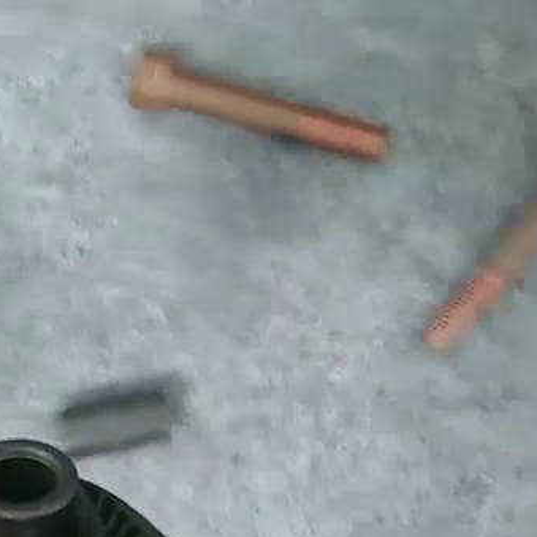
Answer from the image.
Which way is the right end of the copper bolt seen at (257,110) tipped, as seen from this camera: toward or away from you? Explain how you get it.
Ends: right (388,147); left (133,76)
Axis, left to right (right, down, forward): x=0.91, y=0.26, z=0.31
Result: Away.
